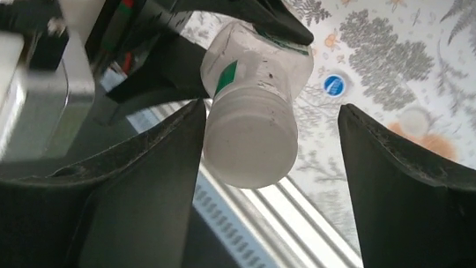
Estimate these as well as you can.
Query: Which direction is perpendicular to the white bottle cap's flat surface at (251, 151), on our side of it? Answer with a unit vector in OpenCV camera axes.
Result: (-0.05, 0.47, -0.88)
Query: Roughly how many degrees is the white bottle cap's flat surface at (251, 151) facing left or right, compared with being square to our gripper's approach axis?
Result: Right by 4°.
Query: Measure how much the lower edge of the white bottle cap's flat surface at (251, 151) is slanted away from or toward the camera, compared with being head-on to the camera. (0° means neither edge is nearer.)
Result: Away by 31°.
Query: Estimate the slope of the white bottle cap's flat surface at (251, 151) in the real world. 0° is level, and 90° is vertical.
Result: 32°.
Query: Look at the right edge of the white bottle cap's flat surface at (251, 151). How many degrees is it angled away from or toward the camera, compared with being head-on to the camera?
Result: Toward by 1°.
